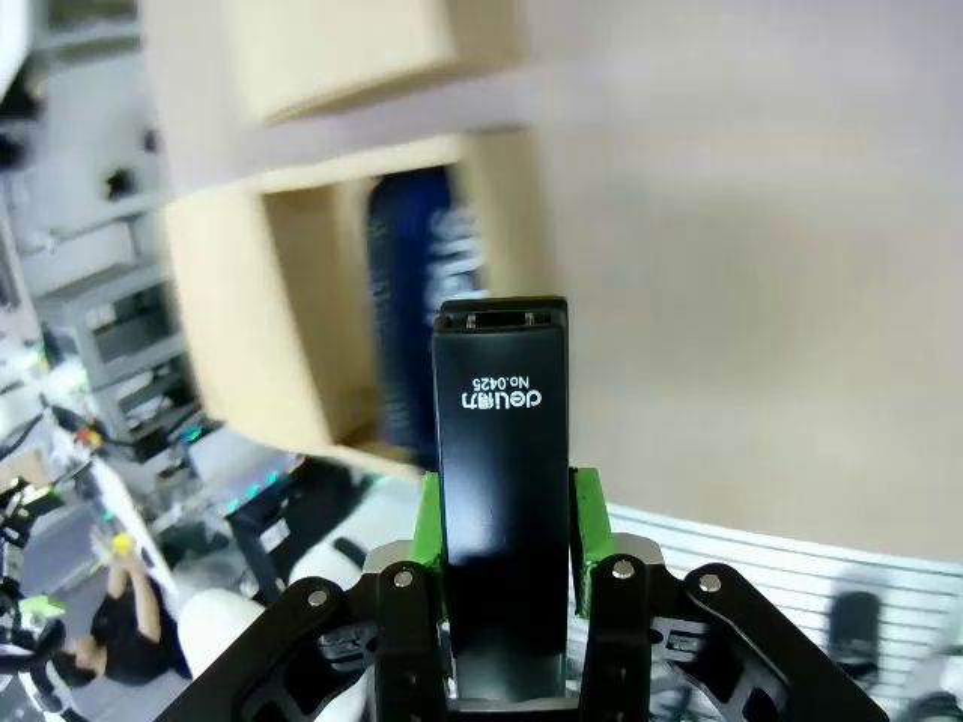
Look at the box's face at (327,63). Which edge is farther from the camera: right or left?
Left
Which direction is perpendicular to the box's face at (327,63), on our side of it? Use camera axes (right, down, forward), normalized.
x=-0.51, y=0.43, z=-0.75
